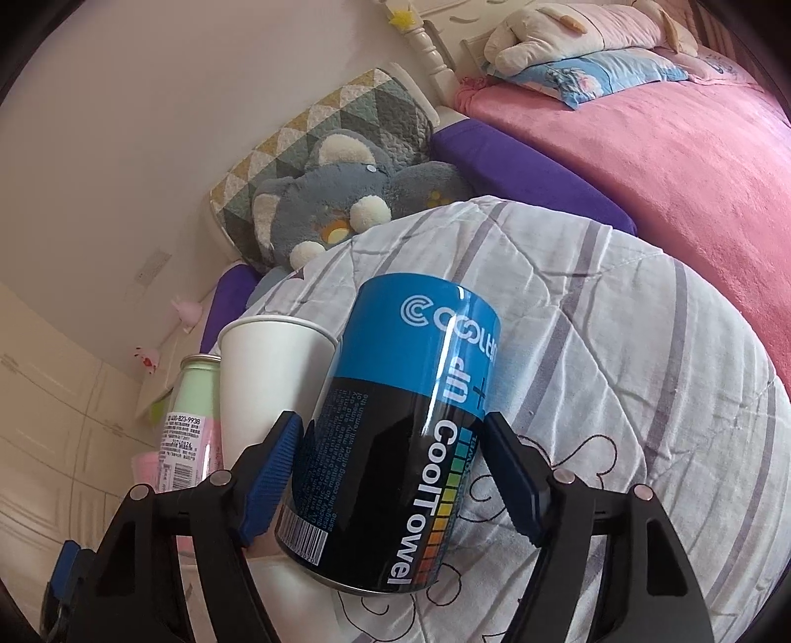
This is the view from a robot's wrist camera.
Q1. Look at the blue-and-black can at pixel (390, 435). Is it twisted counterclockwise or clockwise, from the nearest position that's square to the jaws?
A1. CW

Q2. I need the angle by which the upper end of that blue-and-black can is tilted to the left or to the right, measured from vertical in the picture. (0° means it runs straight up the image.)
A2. Right by 14 degrees

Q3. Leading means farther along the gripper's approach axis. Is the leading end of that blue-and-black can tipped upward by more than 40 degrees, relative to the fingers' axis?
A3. Yes

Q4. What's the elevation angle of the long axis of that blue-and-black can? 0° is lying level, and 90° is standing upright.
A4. 4 degrees

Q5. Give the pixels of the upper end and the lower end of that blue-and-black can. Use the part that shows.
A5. (428, 275) and (348, 591)

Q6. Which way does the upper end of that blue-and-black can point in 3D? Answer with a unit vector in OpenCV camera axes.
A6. x=0.23, y=-0.89, z=0.39

